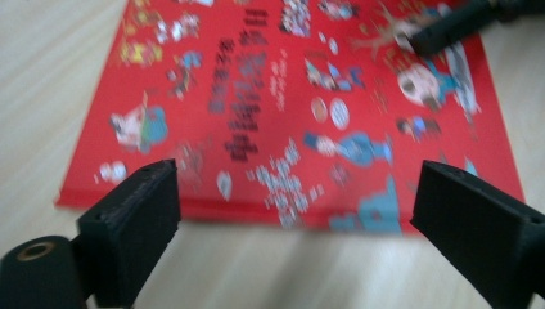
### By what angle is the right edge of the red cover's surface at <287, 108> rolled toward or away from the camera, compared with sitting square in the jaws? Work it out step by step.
Normal (right, down, forward): [0.02, -0.35, -0.94]
Line between the fingertips: [1.00, 0.00, 0.00]
Result: 1 degree away from the camera

